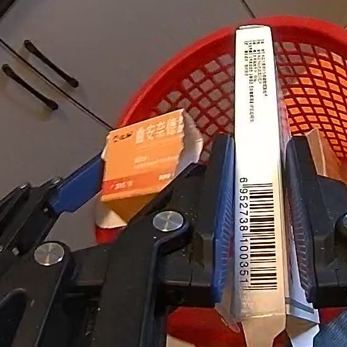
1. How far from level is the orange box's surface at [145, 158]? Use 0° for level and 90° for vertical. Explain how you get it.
Normal (right, down, forward): (-0.63, -0.29, -0.72)
Up: (-0.55, -0.35, -0.76)
Result: 6 degrees
